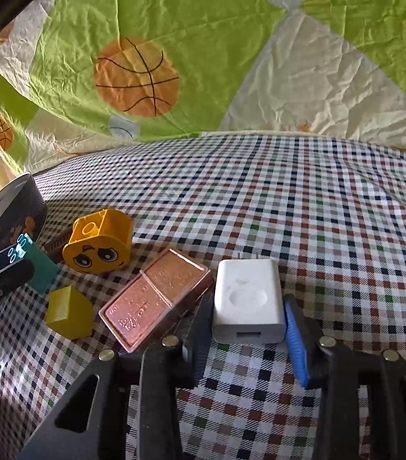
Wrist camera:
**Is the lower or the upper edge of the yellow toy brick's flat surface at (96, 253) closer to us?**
Upper

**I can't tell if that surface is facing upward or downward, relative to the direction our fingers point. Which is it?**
Down

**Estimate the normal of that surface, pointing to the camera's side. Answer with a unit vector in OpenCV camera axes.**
(0.10, 0.65, -0.75)

